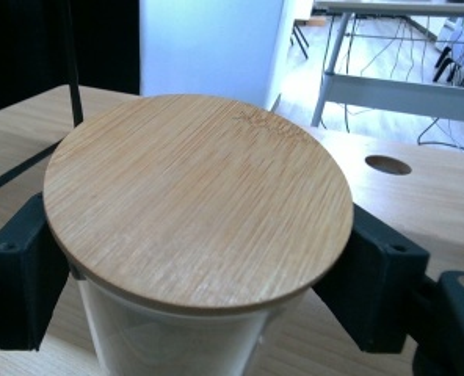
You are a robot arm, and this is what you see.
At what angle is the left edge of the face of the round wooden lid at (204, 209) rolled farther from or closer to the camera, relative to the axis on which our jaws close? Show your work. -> Normal (right, down, forward): (0.20, -0.72, -0.67)
Line between the fingertips: (0.97, 0.00, 0.23)
Result: 2° closer.
